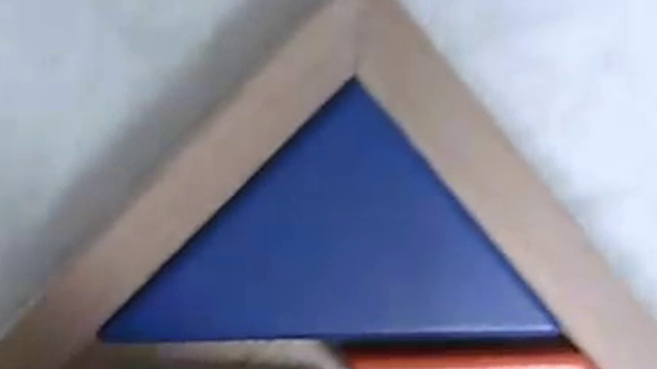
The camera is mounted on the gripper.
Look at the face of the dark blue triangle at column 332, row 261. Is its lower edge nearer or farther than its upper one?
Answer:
Farther
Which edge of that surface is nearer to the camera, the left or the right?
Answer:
The left edge
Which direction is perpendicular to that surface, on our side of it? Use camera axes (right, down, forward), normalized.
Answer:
[0.18, 0.18, -0.97]
